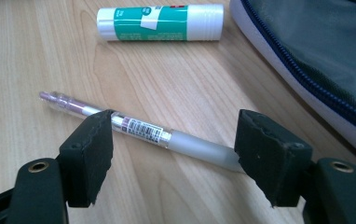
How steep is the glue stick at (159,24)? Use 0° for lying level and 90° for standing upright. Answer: 0 degrees
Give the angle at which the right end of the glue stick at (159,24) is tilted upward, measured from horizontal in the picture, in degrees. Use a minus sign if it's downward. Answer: 1
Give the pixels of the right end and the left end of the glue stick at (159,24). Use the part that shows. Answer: (222,23) and (96,25)
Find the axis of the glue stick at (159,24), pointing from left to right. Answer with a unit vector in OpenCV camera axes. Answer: x=1.00, y=0.05, z=-0.07
